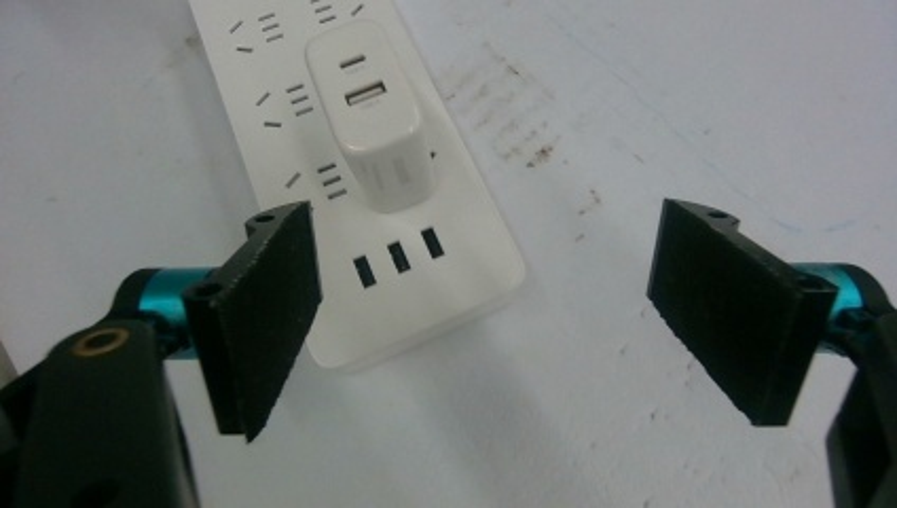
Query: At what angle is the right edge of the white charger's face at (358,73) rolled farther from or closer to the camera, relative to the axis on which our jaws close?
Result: closer by 2°
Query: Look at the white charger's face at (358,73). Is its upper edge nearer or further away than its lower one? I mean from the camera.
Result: further away
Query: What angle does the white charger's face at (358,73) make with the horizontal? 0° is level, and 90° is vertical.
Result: 4°
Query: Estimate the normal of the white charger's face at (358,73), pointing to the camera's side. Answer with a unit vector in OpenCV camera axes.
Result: x=-0.03, y=-0.23, z=-0.97
